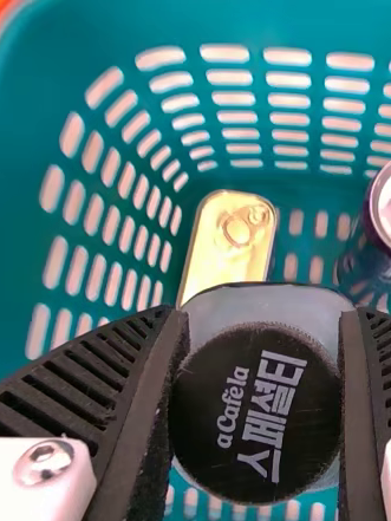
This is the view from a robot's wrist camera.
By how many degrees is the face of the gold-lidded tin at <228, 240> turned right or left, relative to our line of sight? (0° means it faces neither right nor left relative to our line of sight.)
9° left
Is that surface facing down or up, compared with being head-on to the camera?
Up
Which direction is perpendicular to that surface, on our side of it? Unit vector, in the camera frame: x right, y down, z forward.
[-0.22, -0.24, -0.94]
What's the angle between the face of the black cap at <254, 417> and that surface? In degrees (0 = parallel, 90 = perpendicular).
11°
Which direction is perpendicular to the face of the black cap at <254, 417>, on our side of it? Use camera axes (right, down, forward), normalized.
[-0.24, -0.05, -0.97]
